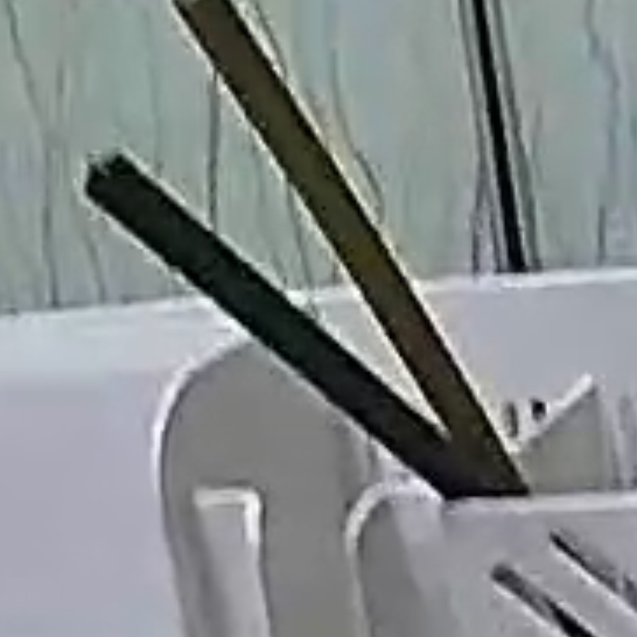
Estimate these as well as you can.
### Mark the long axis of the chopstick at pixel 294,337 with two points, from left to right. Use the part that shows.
90,164 and 497,513

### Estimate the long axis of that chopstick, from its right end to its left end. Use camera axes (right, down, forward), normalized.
x=-0.70, y=-0.62, z=-0.34

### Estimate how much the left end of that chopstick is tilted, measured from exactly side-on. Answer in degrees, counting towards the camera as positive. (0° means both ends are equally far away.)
20

